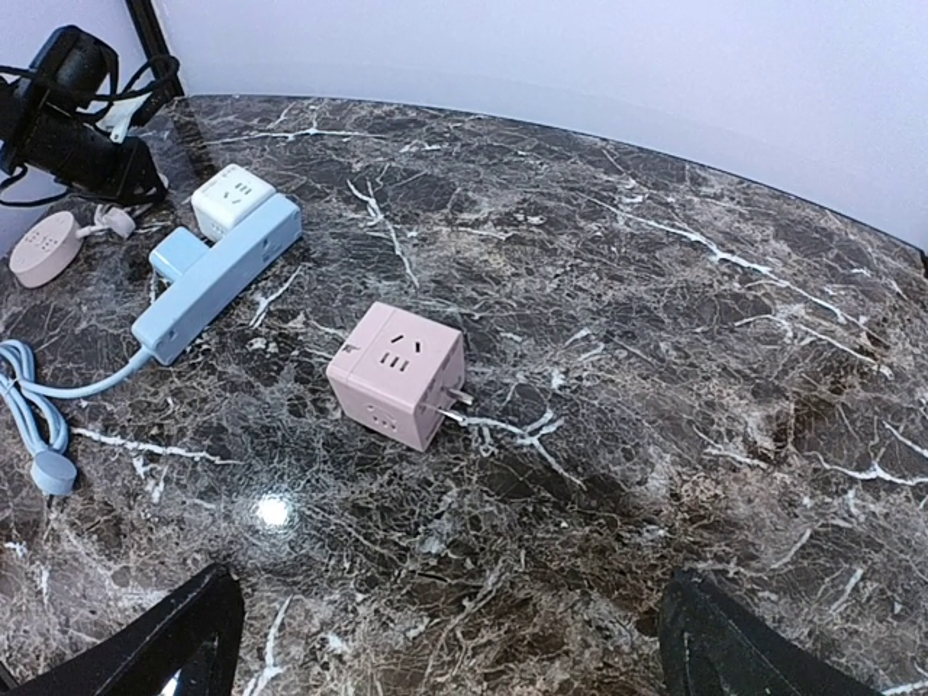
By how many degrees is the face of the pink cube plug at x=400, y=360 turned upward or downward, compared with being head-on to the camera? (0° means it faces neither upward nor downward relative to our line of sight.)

upward by 33°

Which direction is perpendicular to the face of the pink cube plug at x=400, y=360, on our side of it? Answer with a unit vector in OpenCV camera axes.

x=-0.03, y=-0.57, z=-0.82

